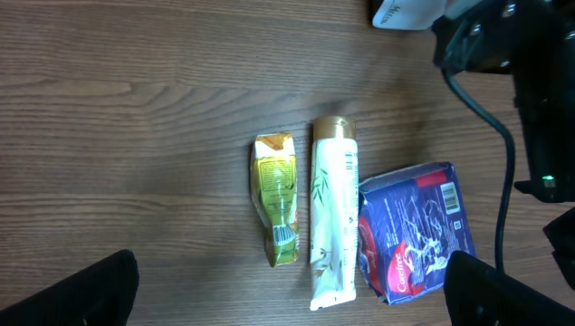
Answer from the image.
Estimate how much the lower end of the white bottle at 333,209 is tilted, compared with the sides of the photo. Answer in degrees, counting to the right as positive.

-1

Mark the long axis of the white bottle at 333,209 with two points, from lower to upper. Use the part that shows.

331,311 and 334,116

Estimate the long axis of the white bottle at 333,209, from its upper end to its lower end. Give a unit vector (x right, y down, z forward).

(-0.02, 1.00, -0.06)

